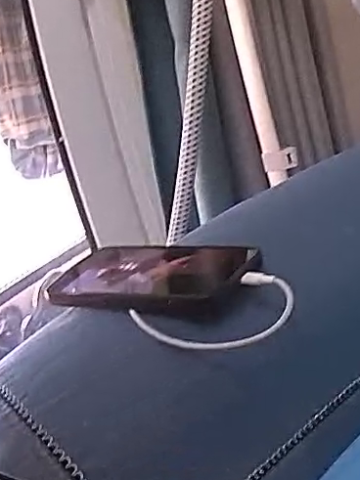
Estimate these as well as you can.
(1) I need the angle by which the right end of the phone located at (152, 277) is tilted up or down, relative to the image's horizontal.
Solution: up by 3°
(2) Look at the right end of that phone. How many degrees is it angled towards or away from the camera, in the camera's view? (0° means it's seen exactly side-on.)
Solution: towards by 34°
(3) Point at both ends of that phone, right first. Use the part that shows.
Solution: (260, 273) and (46, 285)
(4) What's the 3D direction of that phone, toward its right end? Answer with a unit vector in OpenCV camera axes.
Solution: x=0.86, y=-0.03, z=-0.52
